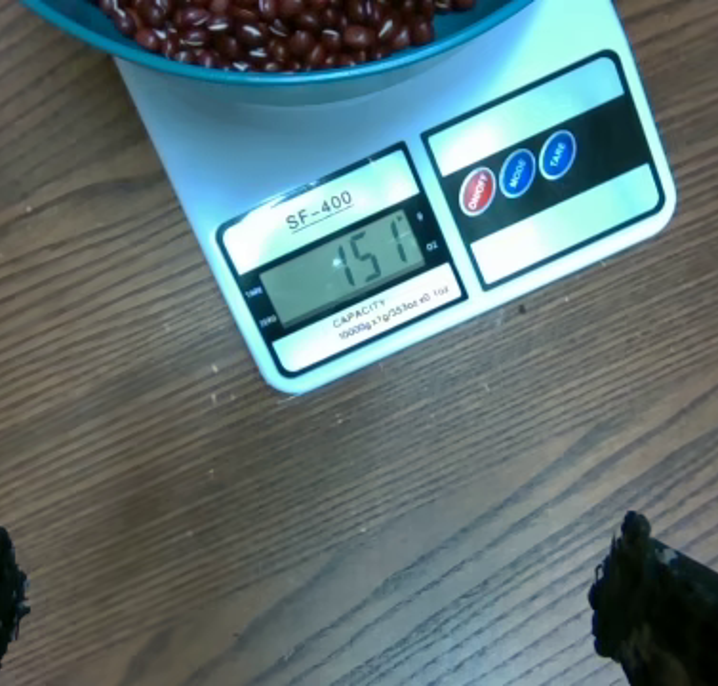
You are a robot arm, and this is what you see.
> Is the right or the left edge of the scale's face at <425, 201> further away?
Right.
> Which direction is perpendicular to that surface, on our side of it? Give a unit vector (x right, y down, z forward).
[0.09, 0.15, -0.98]
